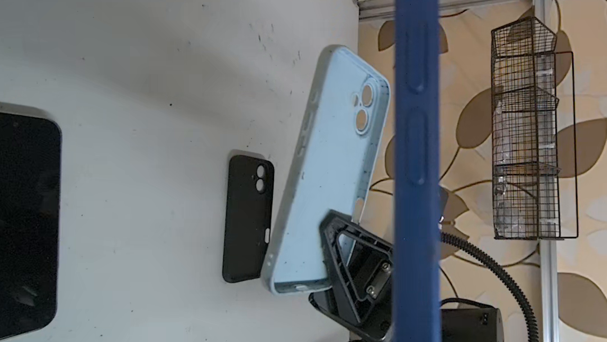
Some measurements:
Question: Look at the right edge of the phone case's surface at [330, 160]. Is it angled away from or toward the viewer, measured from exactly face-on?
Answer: away

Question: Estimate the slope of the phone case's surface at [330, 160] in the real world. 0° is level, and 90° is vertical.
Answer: 21°

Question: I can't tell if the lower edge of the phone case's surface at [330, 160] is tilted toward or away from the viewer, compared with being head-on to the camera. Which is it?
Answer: away

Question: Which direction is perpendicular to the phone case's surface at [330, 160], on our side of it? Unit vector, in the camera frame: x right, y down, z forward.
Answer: (0.65, 0.21, -0.74)

